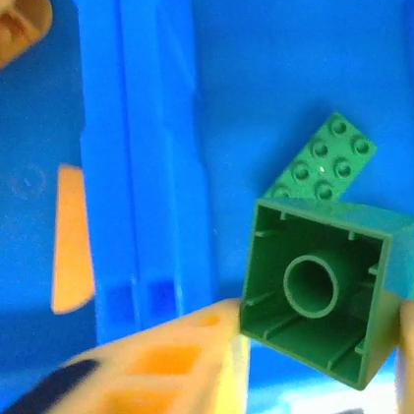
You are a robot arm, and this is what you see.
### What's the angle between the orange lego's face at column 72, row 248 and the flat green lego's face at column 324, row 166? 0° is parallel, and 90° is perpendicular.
3°.

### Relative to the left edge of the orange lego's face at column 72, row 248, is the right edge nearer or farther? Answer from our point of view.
Nearer.

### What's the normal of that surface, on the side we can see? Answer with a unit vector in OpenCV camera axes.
[-0.08, 0.00, -1.00]

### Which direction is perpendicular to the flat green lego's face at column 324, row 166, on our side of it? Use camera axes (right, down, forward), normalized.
[-0.08, -0.04, -1.00]

